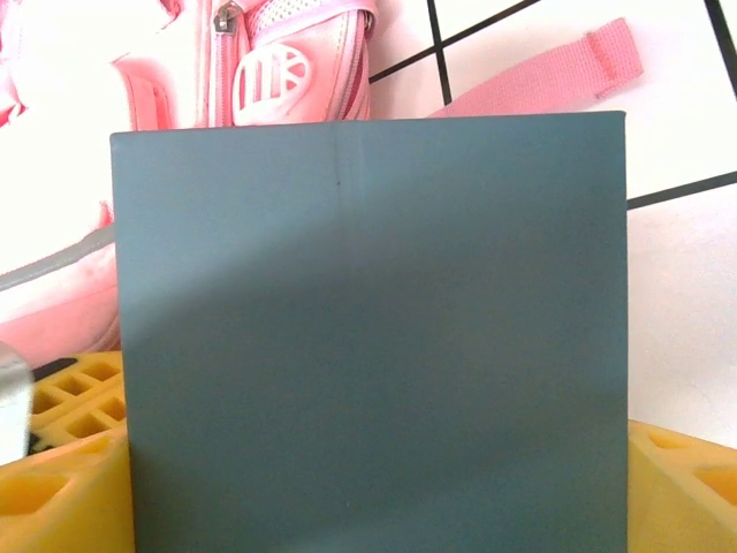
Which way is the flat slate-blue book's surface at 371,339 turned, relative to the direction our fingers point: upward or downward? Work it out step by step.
Normal (right, down, forward): [0.00, 0.01, -1.00]
Fingers: [0.00, -0.44, 0.90]
Result: Up.
